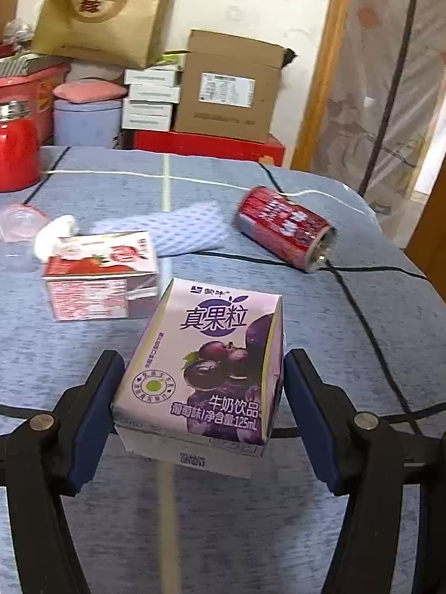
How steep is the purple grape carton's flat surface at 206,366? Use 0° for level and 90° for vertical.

7 degrees

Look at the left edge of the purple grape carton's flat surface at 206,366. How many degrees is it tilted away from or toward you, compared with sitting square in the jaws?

1 degree toward

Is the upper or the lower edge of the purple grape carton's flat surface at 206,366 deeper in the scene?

upper

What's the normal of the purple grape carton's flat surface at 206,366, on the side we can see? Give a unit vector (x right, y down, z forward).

(0.07, -0.74, -0.67)

